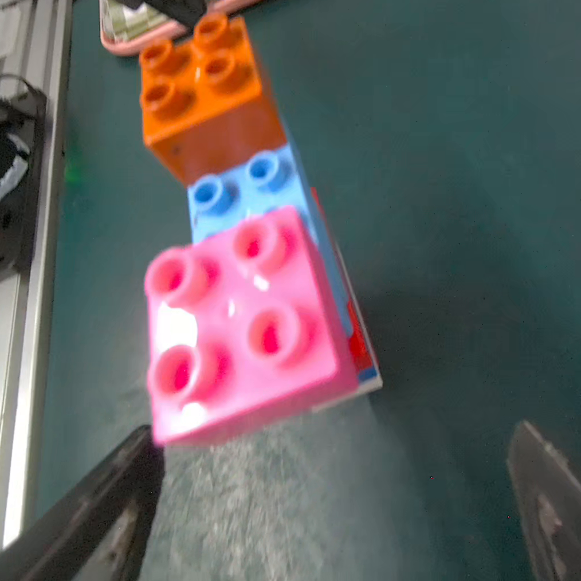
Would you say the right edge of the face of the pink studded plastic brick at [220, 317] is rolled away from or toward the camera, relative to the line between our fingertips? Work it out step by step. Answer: Normal (right, down, forward): (-0.24, -0.29, -0.93)
Line between the fingertips: (1.00, 0.01, -0.08)
Result: Toward.
